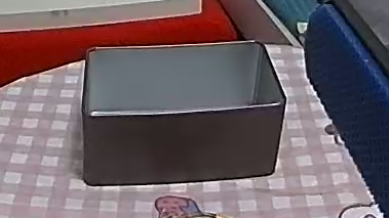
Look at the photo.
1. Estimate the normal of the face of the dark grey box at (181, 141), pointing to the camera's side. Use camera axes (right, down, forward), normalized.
[0.13, 0.57, -0.81]
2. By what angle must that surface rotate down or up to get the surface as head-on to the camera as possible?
turn it 38 degrees up
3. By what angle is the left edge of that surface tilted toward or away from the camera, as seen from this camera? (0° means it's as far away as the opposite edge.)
8 degrees toward
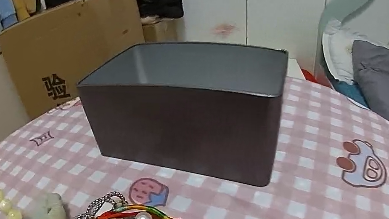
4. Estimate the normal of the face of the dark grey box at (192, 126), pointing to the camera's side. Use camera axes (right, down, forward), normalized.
[-0.33, 0.50, -0.80]
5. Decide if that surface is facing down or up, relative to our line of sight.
down
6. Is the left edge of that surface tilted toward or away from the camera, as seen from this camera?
away
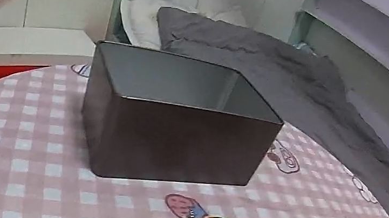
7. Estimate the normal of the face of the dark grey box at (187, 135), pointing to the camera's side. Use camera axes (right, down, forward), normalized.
[0.34, 0.55, -0.76]
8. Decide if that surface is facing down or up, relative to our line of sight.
down
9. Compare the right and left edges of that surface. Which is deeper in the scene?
right
